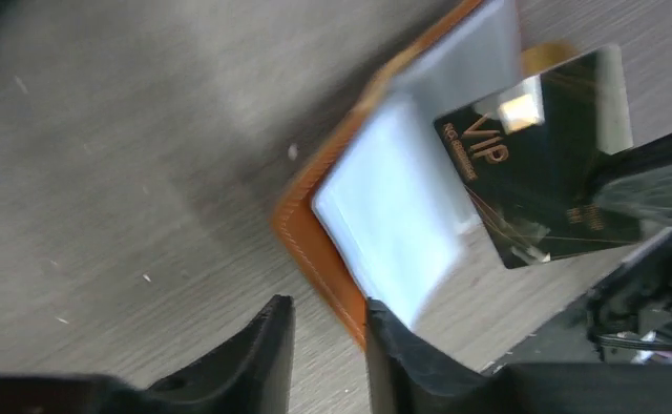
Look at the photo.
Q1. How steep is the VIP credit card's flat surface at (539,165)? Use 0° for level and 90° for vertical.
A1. 59 degrees

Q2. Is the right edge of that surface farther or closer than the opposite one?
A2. Closer

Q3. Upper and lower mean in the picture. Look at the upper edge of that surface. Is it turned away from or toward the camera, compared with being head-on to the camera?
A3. Toward

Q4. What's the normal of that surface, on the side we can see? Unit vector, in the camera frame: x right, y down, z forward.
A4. x=-0.46, y=0.58, z=-0.67

